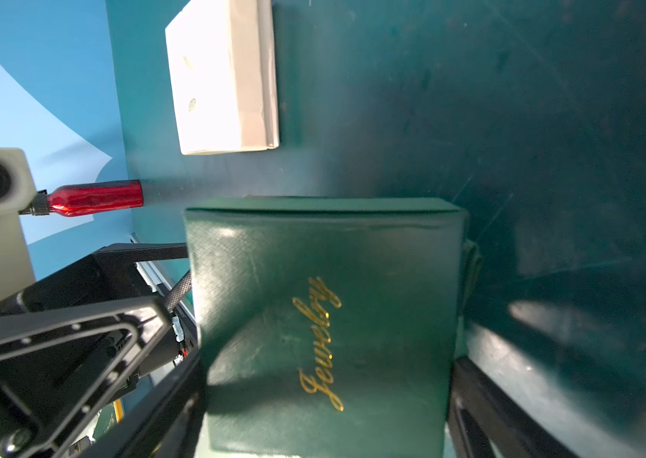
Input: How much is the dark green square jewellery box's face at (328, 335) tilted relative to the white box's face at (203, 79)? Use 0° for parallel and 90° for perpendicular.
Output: 37 degrees
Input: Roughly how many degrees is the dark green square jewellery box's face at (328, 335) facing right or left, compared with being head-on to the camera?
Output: 3 degrees left
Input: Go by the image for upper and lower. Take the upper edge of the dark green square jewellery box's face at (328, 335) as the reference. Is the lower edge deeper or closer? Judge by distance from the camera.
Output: deeper
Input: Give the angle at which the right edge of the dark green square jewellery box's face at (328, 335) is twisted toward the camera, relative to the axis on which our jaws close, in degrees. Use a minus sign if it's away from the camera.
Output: 4
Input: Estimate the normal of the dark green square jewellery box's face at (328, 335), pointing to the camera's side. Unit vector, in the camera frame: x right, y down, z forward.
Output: [-0.05, 0.21, -0.98]
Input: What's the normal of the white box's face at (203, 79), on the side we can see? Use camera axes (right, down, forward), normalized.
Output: [-0.63, 0.21, -0.74]
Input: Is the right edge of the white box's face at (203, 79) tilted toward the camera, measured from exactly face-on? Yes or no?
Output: yes
